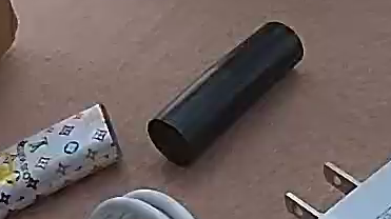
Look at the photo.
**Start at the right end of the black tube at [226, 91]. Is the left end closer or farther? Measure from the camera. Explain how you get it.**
Ends: left [160, 153]; right [296, 33]
Axis, right to left (right, down, forward): [-0.65, 0.59, -0.48]
Result: closer

